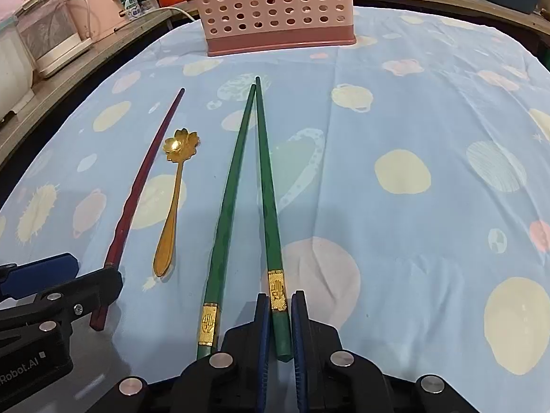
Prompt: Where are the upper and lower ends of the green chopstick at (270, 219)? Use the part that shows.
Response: (257, 76) and (285, 361)

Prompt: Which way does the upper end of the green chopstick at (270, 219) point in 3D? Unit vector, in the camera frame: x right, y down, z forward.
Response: (-0.09, -0.75, 0.66)

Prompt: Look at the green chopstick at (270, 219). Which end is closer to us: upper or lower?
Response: Lower

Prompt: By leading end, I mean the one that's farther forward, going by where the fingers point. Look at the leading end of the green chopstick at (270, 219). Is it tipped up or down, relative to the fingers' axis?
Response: Up

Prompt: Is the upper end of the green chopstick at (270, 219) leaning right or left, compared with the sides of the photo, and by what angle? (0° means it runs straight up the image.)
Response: Left by 6 deg

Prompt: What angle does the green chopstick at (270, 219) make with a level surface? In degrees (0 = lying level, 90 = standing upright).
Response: 1 deg

